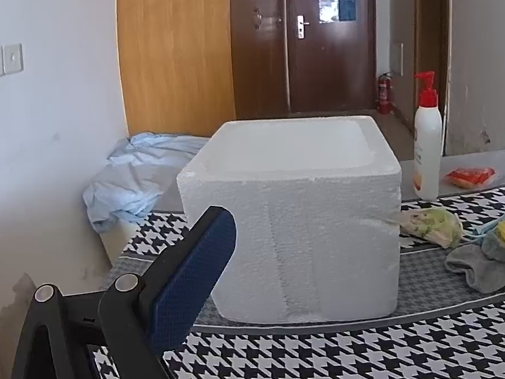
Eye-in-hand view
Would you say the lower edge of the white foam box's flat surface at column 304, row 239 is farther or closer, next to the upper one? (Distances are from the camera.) farther
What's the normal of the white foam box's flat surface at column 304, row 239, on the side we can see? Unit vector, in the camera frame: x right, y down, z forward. (-0.17, 0.45, -0.88)
